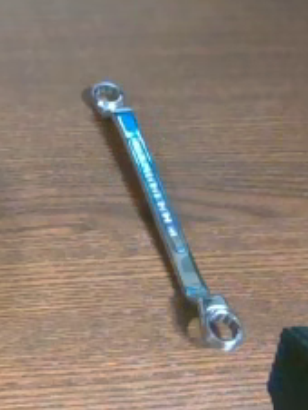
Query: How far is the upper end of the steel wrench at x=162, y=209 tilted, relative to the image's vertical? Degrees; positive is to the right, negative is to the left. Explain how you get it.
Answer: Ends: upper x=106, y=78; lower x=223, y=353
Result: -23
